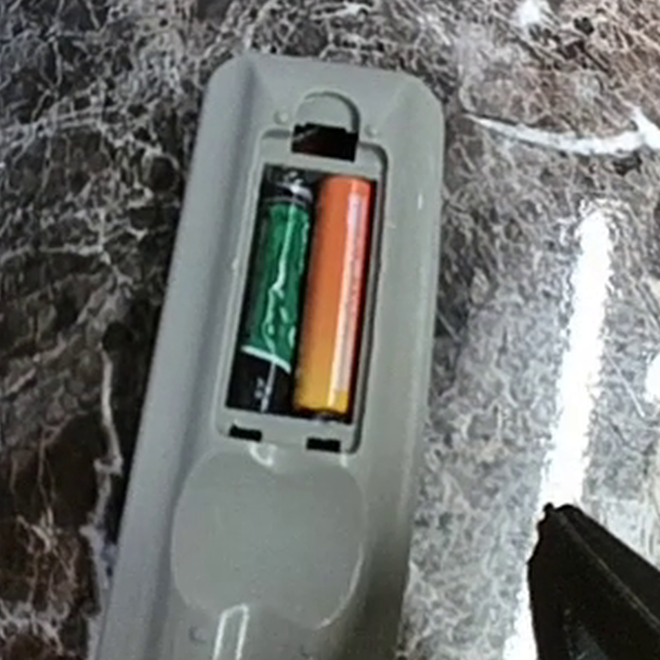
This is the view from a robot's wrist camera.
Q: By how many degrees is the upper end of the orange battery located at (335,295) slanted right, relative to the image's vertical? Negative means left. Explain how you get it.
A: Ends: upper (346,177); lower (323,413)
Result: 6
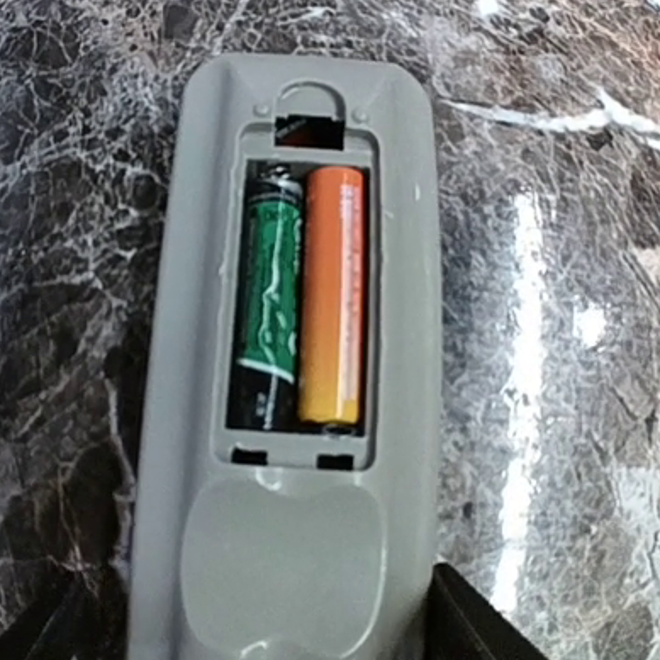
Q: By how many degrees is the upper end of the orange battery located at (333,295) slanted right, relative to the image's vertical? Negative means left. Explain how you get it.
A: Ends: upper (337,167); lower (326,423)
Result: 3
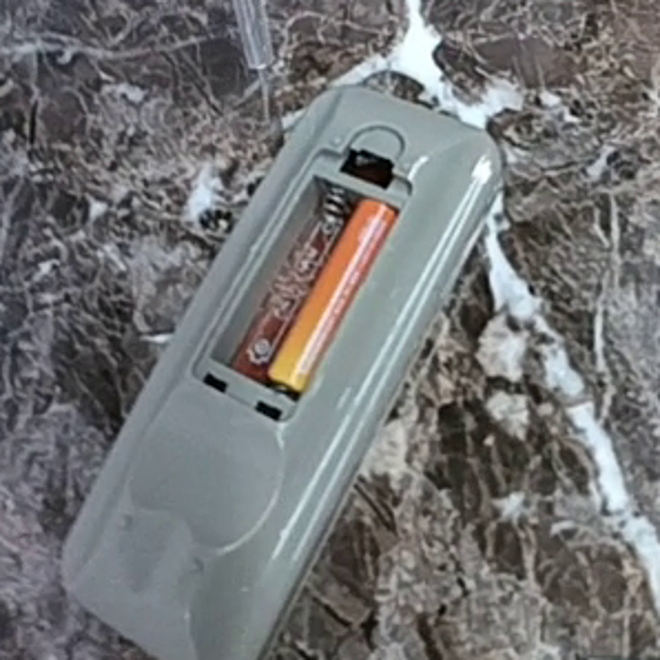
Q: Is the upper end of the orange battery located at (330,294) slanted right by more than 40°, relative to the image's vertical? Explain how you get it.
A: Ends: upper (380,201); lower (283,388)
Result: no
